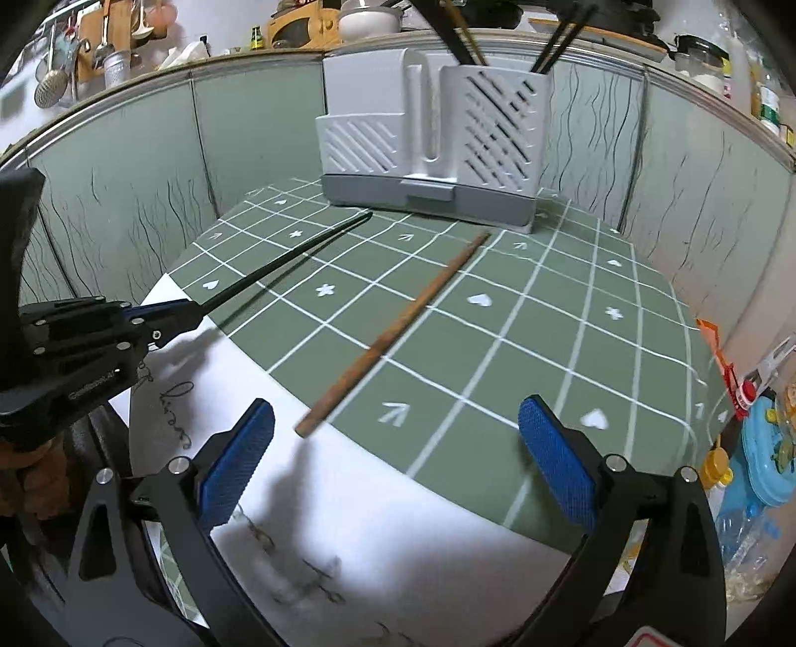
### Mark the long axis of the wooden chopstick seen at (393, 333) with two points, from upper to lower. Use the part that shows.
(487, 230) and (297, 434)

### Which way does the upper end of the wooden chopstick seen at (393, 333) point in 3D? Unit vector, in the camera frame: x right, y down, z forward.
[0.55, -0.59, 0.59]

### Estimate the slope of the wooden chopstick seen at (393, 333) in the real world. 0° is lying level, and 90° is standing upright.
1 deg

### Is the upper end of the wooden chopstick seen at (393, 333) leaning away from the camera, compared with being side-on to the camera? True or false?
True

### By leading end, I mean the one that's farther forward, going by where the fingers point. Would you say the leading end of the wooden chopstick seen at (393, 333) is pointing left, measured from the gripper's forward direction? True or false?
False

